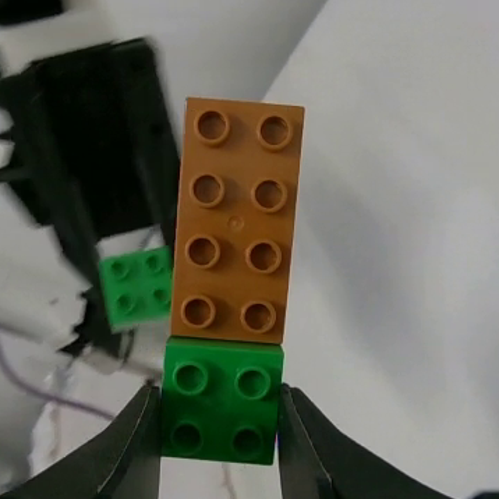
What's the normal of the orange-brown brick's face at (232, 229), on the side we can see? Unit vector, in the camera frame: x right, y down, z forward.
(0.06, 0.03, -1.00)

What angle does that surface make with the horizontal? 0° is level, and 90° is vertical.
65 deg.

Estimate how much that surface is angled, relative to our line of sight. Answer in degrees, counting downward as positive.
0

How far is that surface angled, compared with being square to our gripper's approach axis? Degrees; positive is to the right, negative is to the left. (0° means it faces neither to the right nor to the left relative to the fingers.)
2

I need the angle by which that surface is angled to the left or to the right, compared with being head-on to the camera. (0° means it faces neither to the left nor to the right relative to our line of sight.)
2 deg to the right.

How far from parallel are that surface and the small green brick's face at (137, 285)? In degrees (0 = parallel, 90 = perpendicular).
28 deg.

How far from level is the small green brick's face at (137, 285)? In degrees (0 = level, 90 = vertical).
56 deg.

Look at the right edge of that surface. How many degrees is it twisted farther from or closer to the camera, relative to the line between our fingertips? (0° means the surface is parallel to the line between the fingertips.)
1 deg farther from the camera.

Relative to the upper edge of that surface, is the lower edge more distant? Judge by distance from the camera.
No.

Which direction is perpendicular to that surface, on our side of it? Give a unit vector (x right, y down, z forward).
(0.06, -0.44, -0.89)

